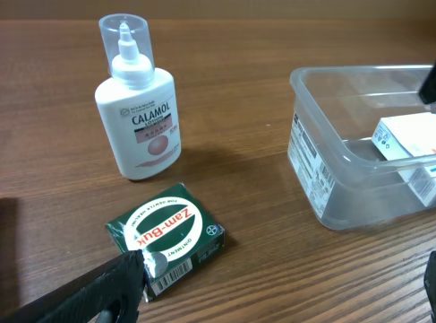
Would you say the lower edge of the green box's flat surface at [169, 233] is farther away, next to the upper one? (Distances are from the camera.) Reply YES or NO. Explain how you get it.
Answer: Normal (right, down, forward): (-0.03, -0.67, -0.74)
Result: NO
